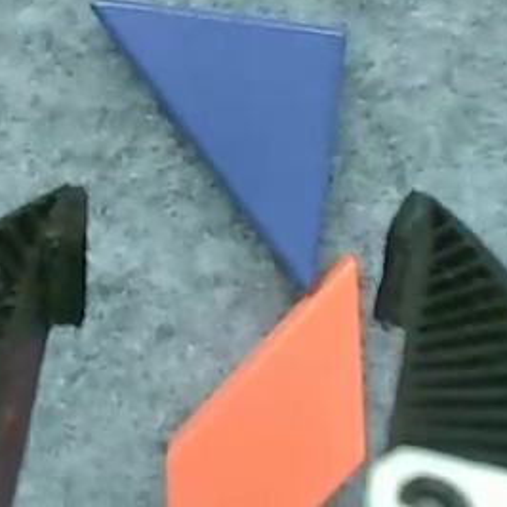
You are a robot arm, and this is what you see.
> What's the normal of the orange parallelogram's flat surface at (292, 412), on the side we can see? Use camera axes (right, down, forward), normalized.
[0.01, 0.15, -0.99]
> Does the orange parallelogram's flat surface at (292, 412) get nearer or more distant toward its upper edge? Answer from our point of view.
nearer
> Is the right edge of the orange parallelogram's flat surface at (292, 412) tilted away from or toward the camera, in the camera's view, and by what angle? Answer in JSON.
{"direction": "away", "degrees": 3}
